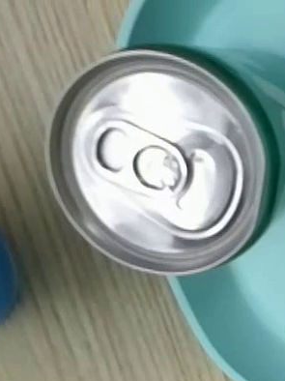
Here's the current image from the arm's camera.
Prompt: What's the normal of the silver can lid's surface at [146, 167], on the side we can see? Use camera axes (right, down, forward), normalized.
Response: [-0.30, 0.19, -0.93]

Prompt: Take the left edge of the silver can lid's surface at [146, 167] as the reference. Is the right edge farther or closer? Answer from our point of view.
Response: closer

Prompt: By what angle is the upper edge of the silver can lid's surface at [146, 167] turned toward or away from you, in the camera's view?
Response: toward by 10°

